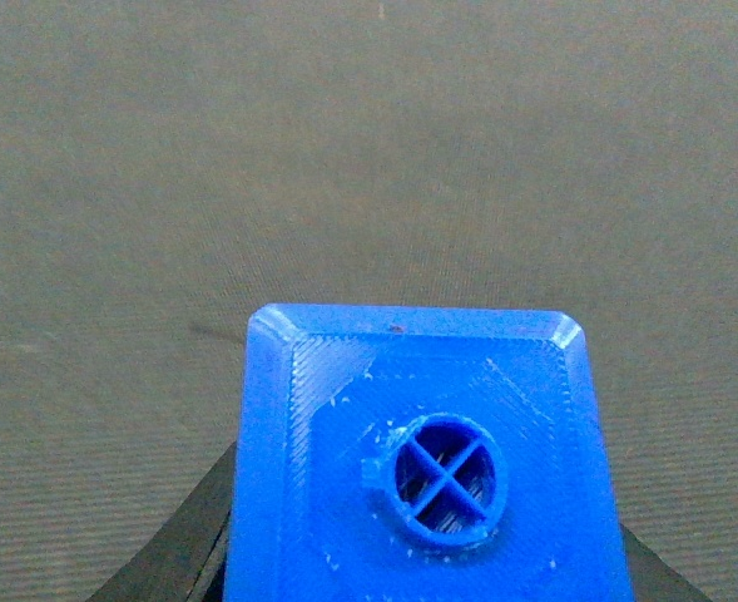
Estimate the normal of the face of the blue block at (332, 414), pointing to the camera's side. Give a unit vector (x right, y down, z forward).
[0.13, -0.36, -0.92]
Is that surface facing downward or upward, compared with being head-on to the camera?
Up
